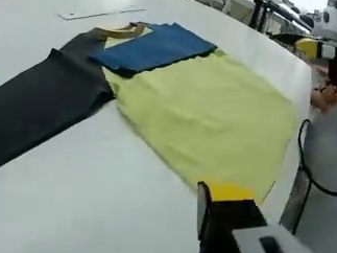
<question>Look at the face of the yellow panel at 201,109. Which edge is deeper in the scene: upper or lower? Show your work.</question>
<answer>Normal (right, down, forward): [0.32, -0.66, -0.68]
Result: upper</answer>
